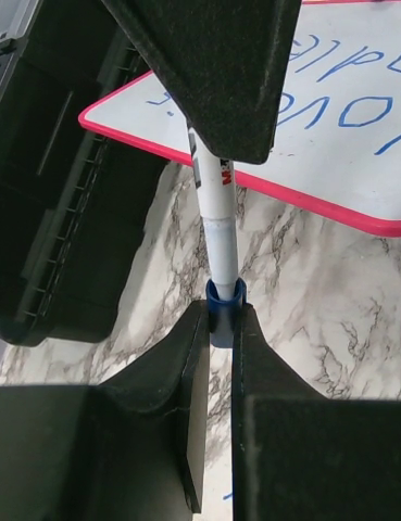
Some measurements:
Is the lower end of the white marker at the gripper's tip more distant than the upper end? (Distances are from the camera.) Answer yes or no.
yes
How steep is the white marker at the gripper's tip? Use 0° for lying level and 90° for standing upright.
51°
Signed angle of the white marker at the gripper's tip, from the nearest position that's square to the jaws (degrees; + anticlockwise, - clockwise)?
5
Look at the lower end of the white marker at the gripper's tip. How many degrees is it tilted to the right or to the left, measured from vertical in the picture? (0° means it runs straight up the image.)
to the right by 8°
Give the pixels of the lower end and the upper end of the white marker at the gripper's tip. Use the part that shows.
(x=229, y=299) and (x=204, y=124)
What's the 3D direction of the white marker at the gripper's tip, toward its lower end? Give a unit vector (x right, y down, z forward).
(0.15, 0.77, 0.62)
